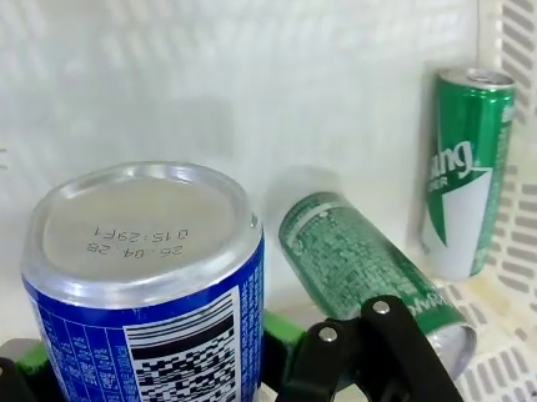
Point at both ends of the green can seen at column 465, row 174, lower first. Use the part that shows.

column 444, row 278 and column 476, row 68

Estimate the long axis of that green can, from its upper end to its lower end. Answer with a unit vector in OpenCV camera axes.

(0.00, 0.89, 0.46)

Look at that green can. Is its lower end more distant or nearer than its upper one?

More distant

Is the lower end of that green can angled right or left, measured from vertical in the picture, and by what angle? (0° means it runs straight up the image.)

9 degrees left

